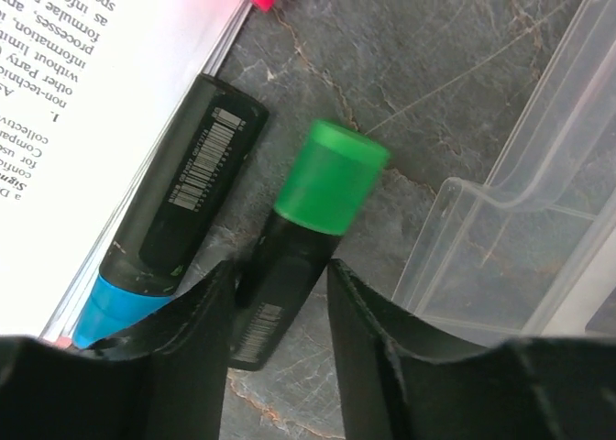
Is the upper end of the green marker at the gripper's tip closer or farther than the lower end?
Closer.
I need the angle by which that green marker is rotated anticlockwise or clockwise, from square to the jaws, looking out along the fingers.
Clockwise by 25°.
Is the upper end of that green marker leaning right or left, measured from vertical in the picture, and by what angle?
Right by 26°.
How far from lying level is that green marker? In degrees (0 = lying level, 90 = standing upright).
1°.
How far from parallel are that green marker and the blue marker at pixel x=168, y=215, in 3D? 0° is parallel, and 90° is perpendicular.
8°.
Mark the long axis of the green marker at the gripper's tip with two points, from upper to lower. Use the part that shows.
x=353, y=131 and x=236, y=369
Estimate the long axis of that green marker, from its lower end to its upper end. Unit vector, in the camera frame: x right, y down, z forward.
(0.41, -0.84, -0.36)
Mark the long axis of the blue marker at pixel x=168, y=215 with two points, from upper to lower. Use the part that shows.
x=233, y=87 and x=98, y=354
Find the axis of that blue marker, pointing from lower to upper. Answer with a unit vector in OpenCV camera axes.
(0.52, -0.81, -0.27)
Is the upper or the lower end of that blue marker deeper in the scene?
Lower.
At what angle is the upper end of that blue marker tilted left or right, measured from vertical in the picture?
Right by 27°.
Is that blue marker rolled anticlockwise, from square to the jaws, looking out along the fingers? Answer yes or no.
No.
